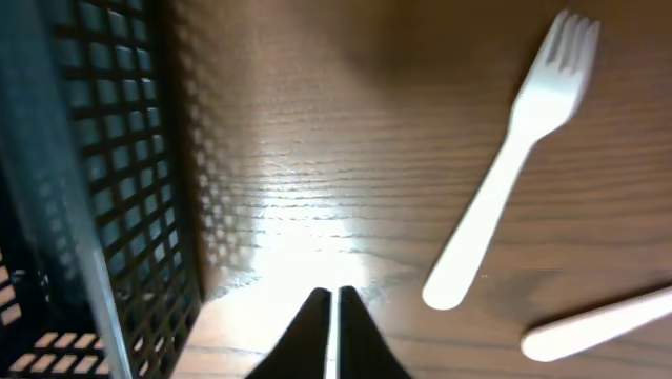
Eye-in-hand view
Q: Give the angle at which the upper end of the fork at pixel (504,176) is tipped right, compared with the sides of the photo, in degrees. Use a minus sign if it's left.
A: 28
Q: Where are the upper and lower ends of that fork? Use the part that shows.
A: (590,15) and (433,307)
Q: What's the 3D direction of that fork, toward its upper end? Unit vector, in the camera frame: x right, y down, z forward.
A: x=0.33, y=-0.89, z=-0.32
